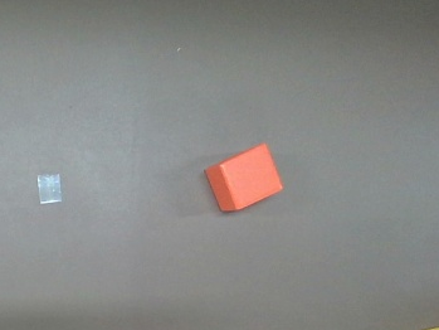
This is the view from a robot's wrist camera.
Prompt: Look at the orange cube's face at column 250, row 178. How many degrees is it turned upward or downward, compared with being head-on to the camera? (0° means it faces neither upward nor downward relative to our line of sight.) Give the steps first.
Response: Normal (right, down, forward): [0.31, -0.11, -0.94]
Result: 5° up.

